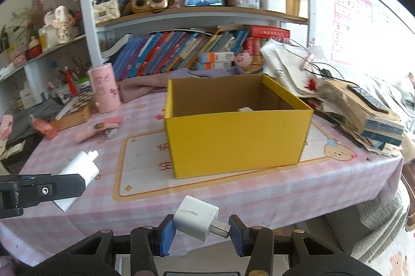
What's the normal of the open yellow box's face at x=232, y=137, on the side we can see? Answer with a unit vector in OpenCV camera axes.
[0.15, 0.55, -0.82]
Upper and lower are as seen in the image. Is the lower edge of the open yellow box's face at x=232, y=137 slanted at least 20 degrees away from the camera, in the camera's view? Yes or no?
yes
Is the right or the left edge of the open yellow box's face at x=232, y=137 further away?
right
